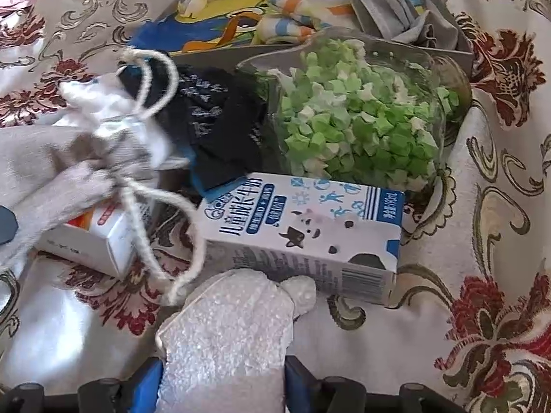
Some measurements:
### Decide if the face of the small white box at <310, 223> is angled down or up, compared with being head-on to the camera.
Up.

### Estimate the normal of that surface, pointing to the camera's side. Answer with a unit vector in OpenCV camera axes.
(-0.16, -0.65, -0.74)

